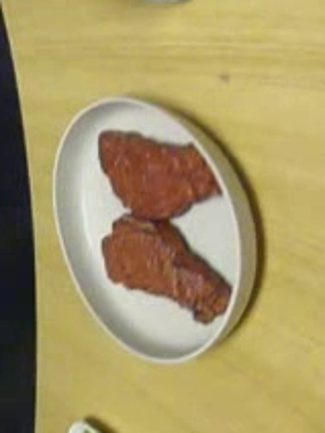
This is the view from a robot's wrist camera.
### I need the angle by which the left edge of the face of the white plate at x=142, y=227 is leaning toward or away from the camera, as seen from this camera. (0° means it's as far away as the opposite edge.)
50° away.

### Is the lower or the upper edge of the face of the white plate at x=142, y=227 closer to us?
Upper.

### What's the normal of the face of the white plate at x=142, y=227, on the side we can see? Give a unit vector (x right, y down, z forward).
x=-0.73, y=0.17, z=-0.66

